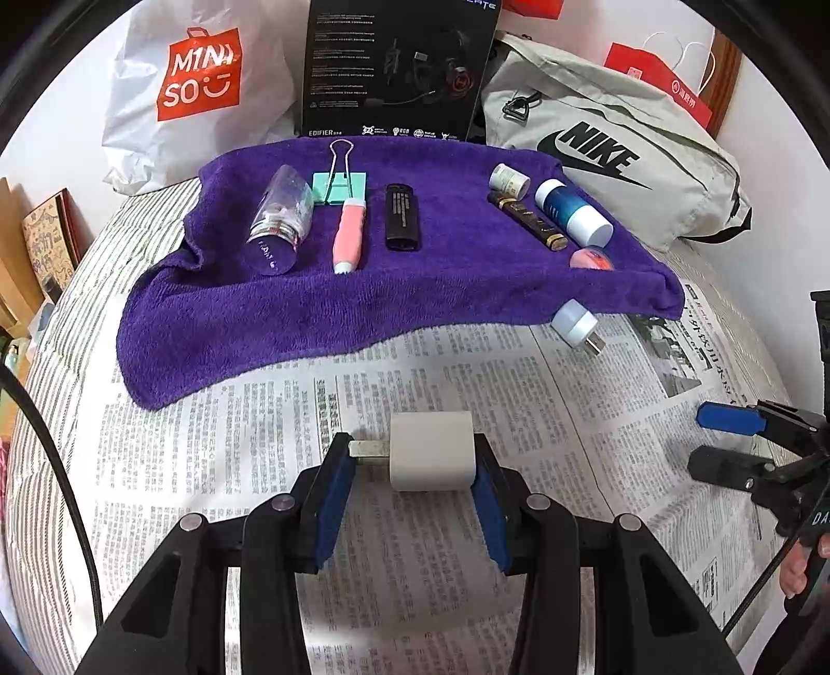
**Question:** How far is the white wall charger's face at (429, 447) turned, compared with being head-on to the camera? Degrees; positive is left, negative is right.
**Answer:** -5

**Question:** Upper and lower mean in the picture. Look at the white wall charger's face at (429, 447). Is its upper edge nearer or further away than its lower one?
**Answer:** further away

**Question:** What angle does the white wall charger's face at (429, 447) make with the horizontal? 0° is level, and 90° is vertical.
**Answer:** 9 degrees

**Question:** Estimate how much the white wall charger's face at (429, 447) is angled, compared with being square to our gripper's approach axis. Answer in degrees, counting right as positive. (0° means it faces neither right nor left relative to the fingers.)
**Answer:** 1

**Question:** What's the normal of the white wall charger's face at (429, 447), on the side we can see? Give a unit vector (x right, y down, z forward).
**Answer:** (0.04, -0.54, -0.84)

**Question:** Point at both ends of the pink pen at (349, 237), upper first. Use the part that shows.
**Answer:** (355, 199) and (344, 274)

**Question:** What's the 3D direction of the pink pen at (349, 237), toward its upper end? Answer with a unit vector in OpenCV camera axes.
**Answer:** (-0.06, -0.81, 0.58)

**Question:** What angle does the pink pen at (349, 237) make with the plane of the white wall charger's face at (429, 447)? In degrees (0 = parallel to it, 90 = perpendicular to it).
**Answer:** 3 degrees

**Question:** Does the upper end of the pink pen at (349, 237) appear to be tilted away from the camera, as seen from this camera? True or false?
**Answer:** true

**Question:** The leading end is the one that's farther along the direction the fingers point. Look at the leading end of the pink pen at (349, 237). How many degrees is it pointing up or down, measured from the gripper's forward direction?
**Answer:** up by 43 degrees

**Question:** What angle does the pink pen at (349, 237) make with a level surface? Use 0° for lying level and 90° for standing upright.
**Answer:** 3 degrees

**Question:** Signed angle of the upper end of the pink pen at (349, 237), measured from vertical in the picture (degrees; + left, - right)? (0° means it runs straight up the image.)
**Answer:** -9

